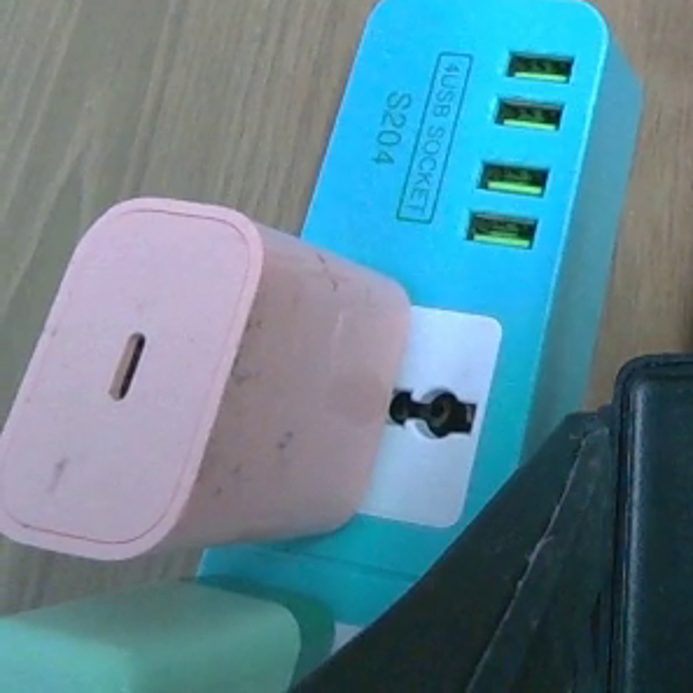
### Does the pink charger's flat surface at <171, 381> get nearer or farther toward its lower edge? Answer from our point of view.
Nearer

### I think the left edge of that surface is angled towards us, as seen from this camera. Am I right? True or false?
False

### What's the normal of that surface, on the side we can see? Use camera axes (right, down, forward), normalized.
(-0.45, -0.15, -0.88)

